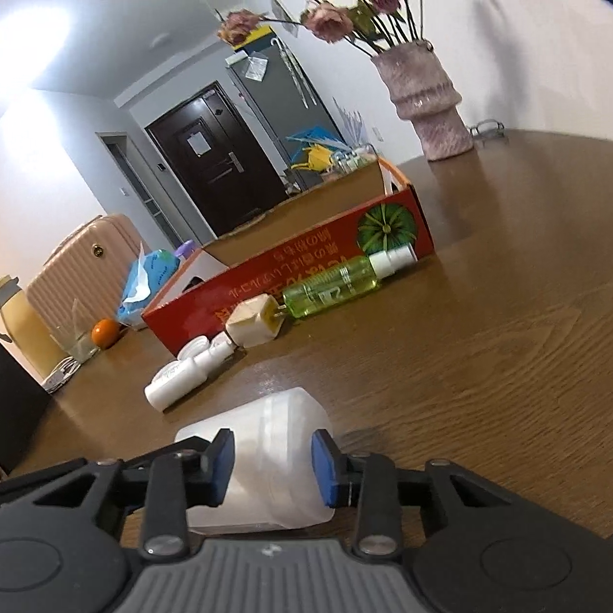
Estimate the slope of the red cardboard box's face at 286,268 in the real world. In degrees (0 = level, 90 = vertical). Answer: 90°.
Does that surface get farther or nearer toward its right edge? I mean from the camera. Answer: Nearer.
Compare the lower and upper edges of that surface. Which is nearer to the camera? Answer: The upper edge.
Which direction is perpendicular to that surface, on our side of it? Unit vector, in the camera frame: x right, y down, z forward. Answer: [-0.09, 0.49, -0.87]
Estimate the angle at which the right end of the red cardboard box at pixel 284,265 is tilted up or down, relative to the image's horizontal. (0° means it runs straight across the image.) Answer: Up by 26°.
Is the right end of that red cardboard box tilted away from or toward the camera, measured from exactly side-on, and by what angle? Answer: Toward the camera by 22°.
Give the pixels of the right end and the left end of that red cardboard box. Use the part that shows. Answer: 418,203 and 152,336
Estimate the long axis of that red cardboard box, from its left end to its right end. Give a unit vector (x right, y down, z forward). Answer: [0.87, -0.39, -0.31]
